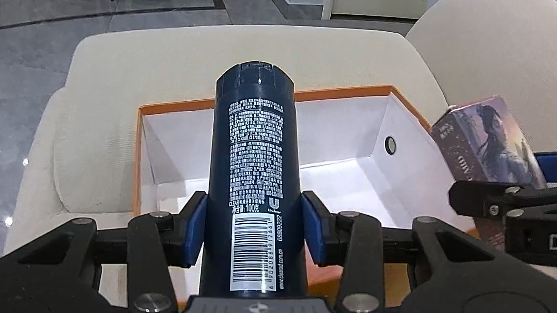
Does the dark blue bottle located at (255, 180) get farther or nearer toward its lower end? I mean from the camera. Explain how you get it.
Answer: Ends: lower (255, 297); upper (256, 61)
Axis, upper to lower (right, down, forward): (0.03, 0.86, -0.50)
Result: nearer
